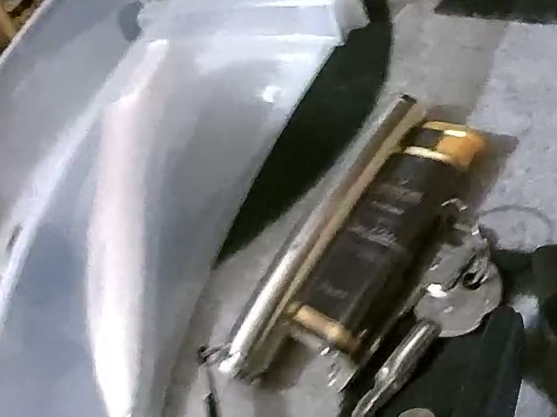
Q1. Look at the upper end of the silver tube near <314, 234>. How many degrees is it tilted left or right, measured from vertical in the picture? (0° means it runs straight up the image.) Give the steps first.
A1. Ends: upper <410, 95>; lower <233, 380>
Result: right by 32°

